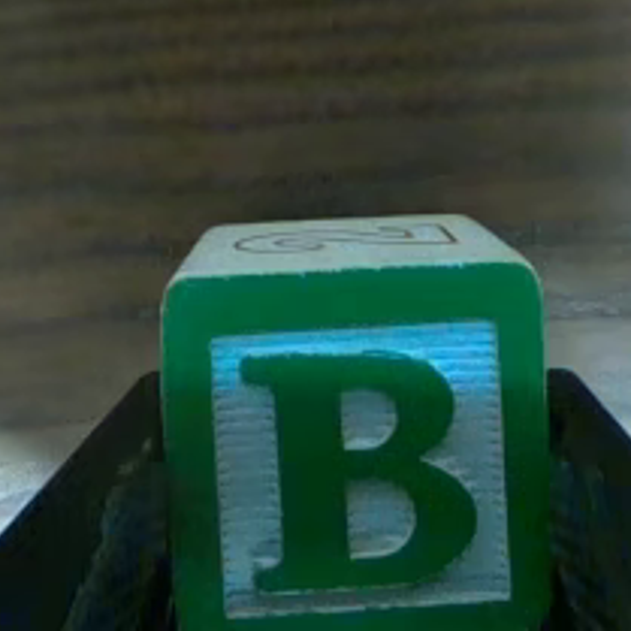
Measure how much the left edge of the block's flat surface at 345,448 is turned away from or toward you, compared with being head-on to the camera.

2 deg toward

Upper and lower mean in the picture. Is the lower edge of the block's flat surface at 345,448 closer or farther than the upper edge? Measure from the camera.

Farther

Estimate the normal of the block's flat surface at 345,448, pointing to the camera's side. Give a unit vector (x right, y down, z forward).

x=0.00, y=0.21, z=-0.98

